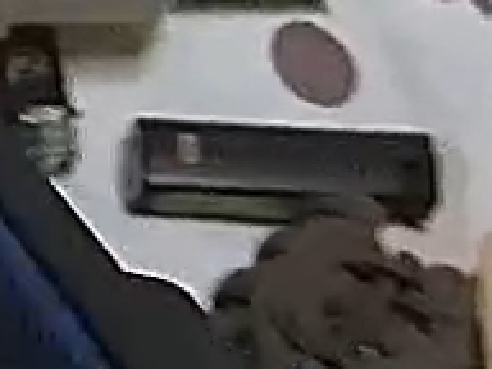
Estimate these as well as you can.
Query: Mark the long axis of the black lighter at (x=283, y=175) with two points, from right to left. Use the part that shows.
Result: (x=442, y=174) and (x=123, y=172)
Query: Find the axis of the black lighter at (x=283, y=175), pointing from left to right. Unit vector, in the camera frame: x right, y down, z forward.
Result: (0.96, 0.05, 0.28)
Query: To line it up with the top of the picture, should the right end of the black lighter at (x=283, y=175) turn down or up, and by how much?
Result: 0°.
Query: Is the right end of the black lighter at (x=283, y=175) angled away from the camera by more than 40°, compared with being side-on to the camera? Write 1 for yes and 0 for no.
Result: 0
